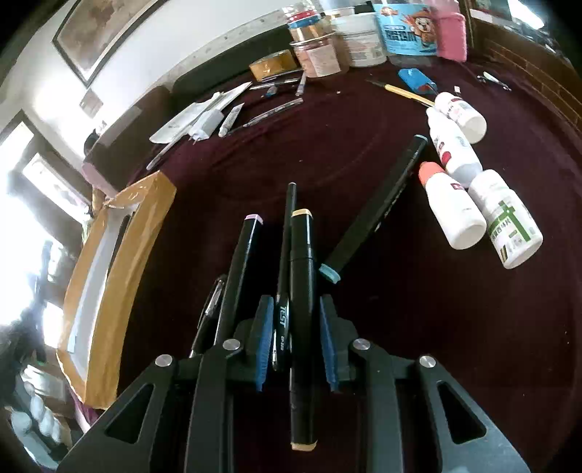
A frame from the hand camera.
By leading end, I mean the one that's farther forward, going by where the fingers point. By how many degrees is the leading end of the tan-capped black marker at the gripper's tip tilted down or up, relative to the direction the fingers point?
Up by 38°.
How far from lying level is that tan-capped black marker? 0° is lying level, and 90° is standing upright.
7°.
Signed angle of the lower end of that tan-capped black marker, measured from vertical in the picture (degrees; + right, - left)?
0
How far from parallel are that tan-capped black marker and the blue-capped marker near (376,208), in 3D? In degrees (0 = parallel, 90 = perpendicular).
45°.
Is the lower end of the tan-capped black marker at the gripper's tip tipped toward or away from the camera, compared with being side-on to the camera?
Toward the camera.
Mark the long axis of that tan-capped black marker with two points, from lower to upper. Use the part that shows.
(301,450) and (300,209)
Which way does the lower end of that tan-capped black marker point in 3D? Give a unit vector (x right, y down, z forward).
(-0.02, 0.77, -0.64)
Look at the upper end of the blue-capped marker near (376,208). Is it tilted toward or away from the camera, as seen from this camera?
Away from the camera.
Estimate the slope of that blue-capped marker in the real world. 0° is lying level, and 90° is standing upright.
0°.
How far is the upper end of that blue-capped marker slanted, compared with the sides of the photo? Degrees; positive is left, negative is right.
-35
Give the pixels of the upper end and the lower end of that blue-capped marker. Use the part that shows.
(424,136) and (323,278)
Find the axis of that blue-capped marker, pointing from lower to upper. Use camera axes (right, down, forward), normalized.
(0.64, -0.75, 0.19)
